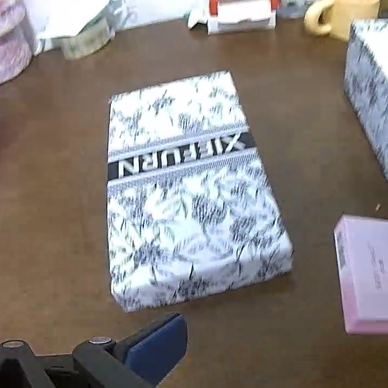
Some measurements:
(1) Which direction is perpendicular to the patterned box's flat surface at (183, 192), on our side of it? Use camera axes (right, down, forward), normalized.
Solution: (-0.17, -0.64, -0.75)
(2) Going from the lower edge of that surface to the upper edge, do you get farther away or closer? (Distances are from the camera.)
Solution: Farther away.
